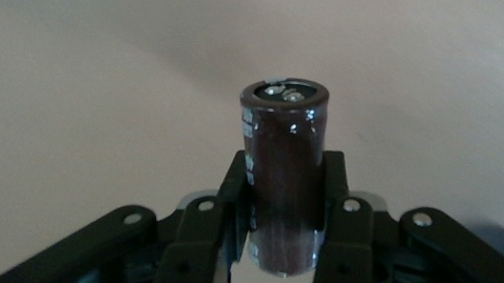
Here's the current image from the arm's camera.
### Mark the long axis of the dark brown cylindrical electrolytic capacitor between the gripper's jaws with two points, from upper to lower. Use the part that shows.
column 283, row 79 and column 288, row 275

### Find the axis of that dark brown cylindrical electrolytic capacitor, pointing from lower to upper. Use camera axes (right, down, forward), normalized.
[-0.05, -0.90, -0.44]

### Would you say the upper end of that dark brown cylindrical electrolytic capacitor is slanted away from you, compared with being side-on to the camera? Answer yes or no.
No

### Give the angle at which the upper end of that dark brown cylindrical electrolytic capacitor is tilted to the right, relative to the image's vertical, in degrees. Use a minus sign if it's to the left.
-1

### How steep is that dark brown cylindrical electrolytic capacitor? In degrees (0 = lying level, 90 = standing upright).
2°

